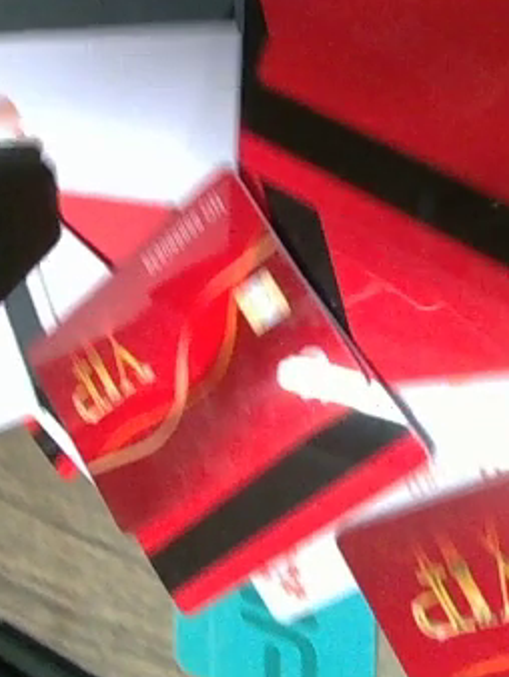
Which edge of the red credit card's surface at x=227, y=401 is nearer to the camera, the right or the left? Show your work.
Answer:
Normal (right, down, forward): [-0.56, 0.26, -0.79]
Result: Right.
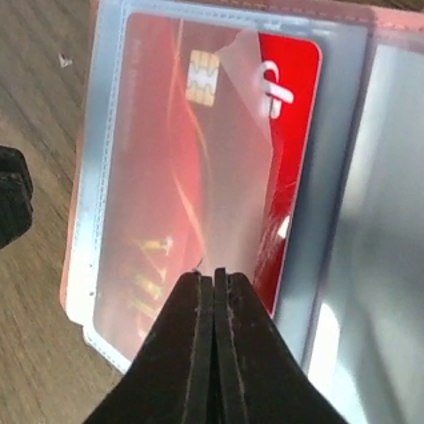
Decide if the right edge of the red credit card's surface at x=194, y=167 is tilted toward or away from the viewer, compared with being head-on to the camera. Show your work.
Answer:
Normal (right, down, forward): [-0.68, 0.16, -0.72]
Result: Toward.
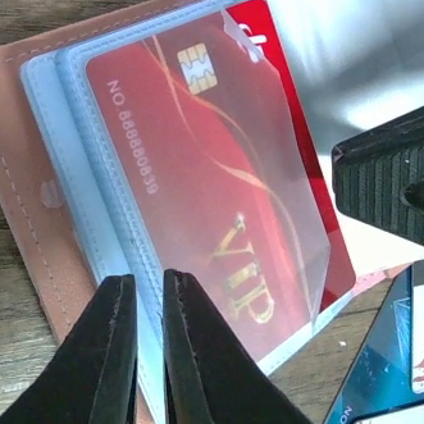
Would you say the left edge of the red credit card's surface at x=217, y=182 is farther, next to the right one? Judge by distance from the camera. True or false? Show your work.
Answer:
Normal (right, down, forward): [0.56, 0.11, -0.82]
Result: False.
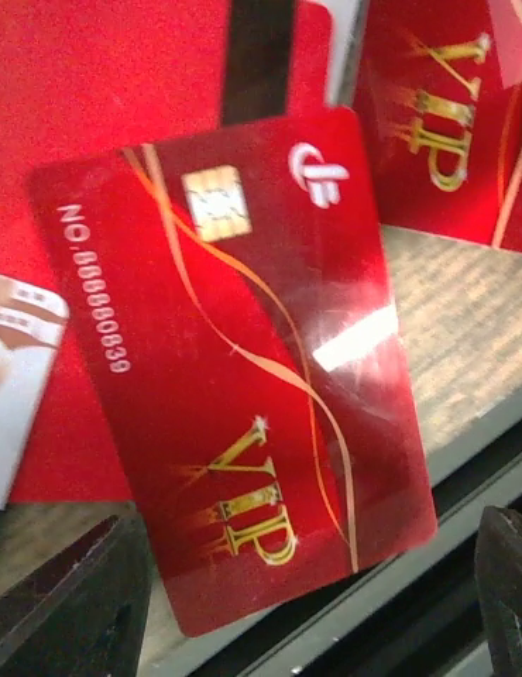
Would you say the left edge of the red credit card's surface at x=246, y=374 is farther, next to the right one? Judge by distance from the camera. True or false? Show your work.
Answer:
Normal (right, down, forward): [0.21, 0.15, -0.96]
Result: False.
